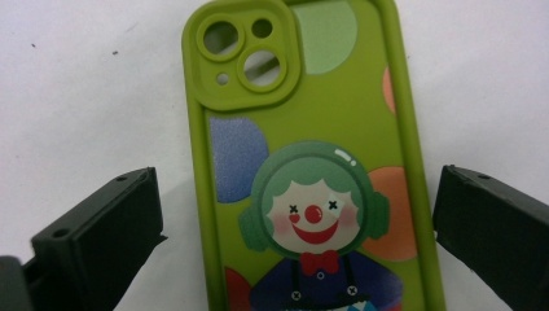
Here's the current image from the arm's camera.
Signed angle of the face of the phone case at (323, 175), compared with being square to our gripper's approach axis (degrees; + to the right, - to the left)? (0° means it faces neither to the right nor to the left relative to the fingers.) -5
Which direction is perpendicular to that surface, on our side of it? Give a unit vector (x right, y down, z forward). [-0.08, -0.07, -0.99]
